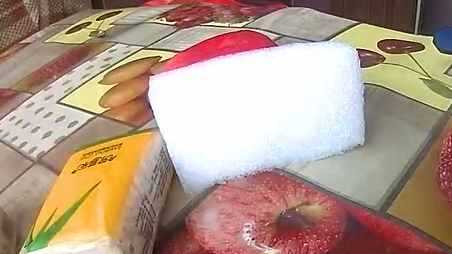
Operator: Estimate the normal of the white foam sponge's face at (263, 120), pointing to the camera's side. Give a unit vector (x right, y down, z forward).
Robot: [0.10, 0.35, -0.93]
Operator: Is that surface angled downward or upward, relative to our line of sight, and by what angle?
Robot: Down by 20 deg
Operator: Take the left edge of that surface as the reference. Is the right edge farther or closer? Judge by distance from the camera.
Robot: Farther
